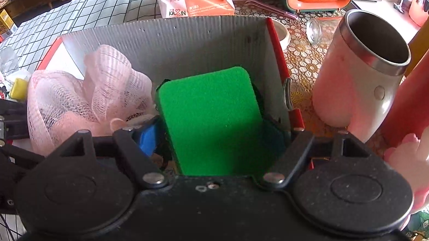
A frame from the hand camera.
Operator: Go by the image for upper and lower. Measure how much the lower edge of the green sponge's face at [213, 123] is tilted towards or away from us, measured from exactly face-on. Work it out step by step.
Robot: Normal (right, down, forward): (0.29, 0.03, -0.96)
Result: 3 degrees away from us
